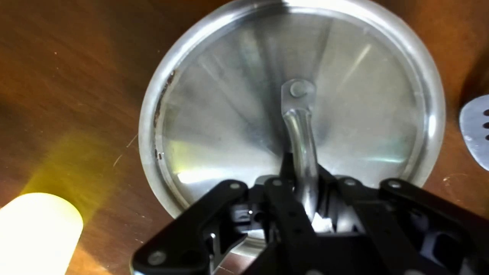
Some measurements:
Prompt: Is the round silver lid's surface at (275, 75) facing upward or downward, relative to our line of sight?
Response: down

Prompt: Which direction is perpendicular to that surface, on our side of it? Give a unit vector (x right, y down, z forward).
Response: [-0.01, 0.38, -0.92]

